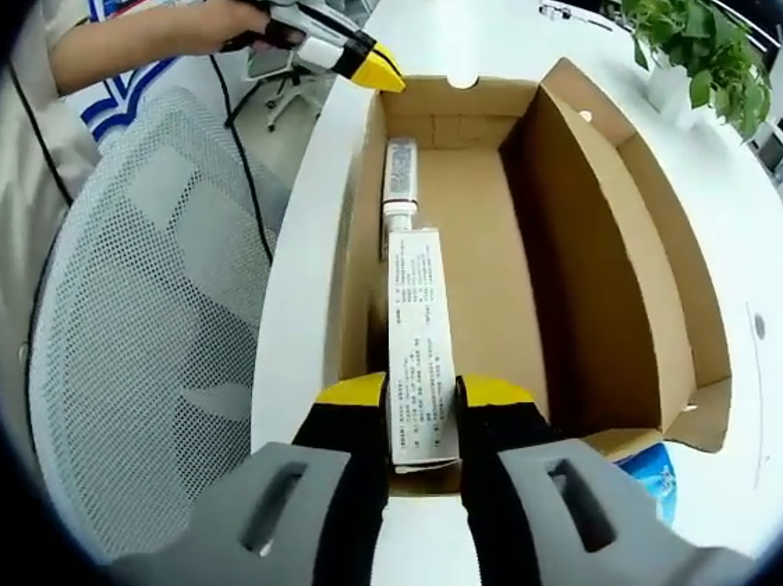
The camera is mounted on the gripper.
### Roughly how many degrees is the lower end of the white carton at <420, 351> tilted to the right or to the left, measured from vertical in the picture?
2° to the right

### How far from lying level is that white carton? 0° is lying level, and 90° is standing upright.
7°

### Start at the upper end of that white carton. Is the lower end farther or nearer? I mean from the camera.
nearer

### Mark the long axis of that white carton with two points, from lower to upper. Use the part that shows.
<425, 470> and <416, 229>

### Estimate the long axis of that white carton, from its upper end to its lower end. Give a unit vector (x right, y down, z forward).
x=-0.02, y=0.88, z=-0.48

